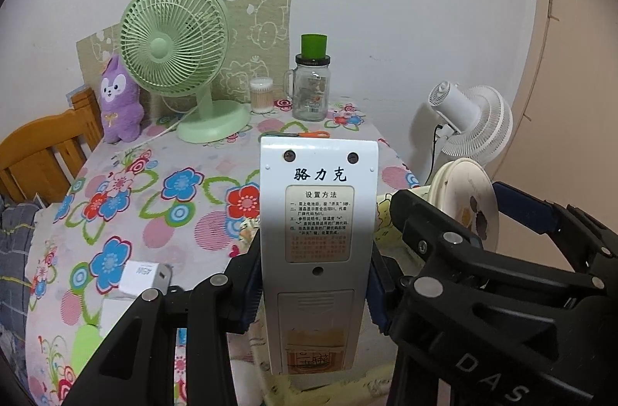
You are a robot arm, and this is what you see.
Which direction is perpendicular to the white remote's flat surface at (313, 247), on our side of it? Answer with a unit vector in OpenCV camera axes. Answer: (0.10, 0.19, -0.98)
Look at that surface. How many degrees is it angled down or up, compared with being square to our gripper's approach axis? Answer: 11° up.
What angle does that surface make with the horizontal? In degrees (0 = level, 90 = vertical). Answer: 53°.
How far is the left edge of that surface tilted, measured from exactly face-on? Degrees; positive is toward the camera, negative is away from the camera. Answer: 7
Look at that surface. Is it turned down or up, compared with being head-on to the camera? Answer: Down.
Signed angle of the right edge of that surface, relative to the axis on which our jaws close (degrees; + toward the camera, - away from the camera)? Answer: -6
